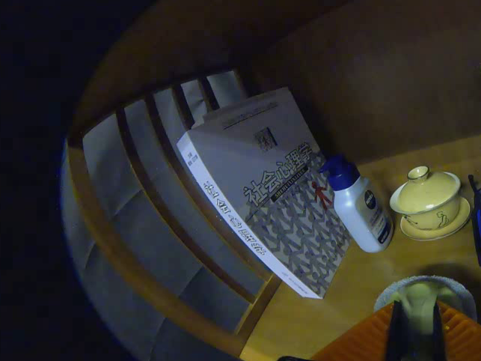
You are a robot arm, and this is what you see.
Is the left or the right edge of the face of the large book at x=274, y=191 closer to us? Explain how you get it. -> Normal (right, down, forward): (0.48, -0.25, -0.84)
Result: Left.
